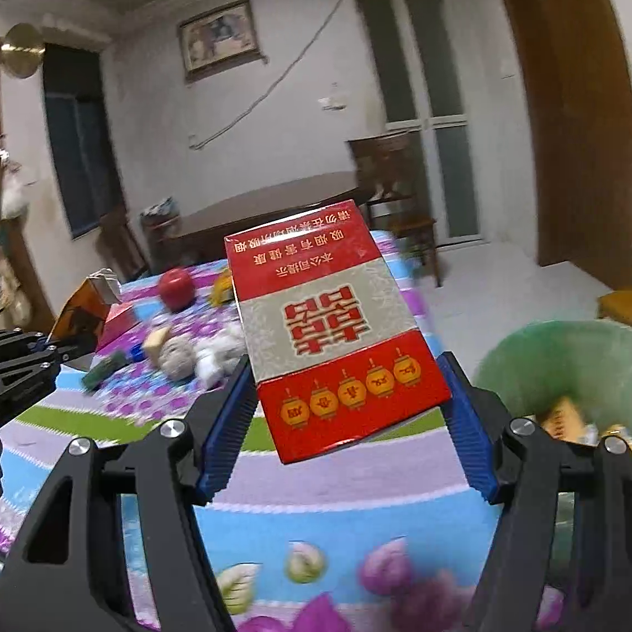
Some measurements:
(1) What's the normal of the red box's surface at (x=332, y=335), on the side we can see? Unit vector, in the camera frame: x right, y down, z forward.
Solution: [-0.07, -0.43, -0.90]
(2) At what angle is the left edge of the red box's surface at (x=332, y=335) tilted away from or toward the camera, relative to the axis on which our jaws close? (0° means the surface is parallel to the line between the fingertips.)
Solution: toward the camera by 1°
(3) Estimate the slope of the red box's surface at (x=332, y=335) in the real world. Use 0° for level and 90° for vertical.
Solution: 36°
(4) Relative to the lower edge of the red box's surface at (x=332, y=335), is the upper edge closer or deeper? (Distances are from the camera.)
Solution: deeper
